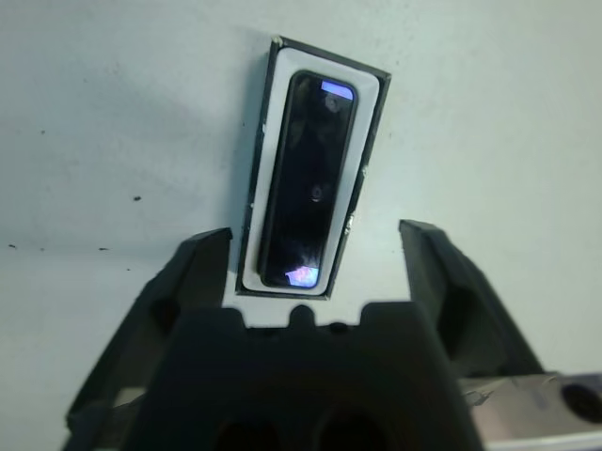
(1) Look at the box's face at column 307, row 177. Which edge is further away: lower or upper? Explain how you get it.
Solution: Normal (right, down, forward): (0.17, 0.30, -0.94)
Result: Lower
